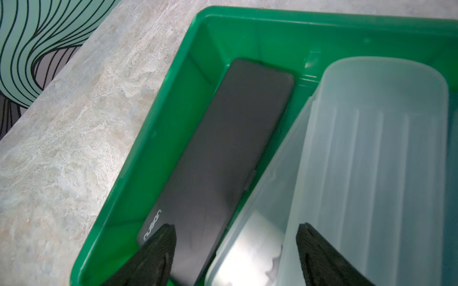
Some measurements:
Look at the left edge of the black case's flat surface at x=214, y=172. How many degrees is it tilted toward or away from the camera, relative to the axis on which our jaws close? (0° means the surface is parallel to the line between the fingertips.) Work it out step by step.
Normal (right, down, forward): (-0.25, -0.25, -0.94)
Line between the fingertips: (1.00, 0.01, -0.01)
Result: 14° away
